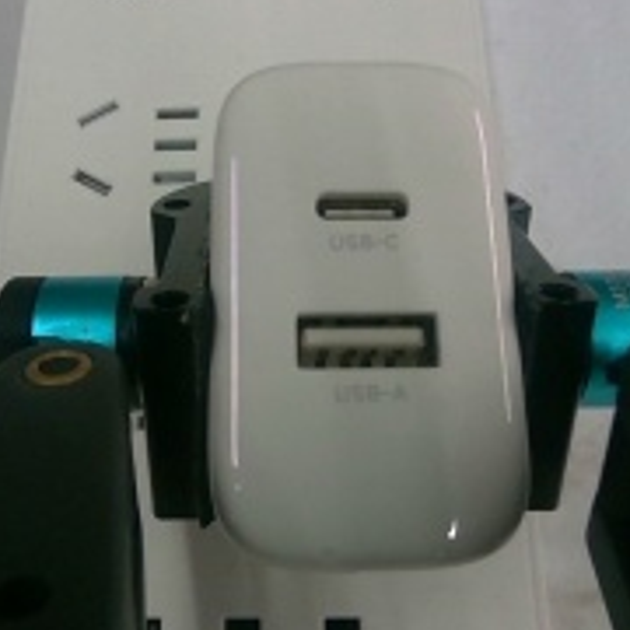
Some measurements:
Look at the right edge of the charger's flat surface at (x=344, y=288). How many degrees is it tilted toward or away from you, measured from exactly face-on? 4 deg away.
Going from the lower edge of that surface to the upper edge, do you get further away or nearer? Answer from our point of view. Further away.
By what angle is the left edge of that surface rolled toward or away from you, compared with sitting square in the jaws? 2 deg away.
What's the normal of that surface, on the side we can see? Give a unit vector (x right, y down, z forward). [0.03, -0.30, -0.95]
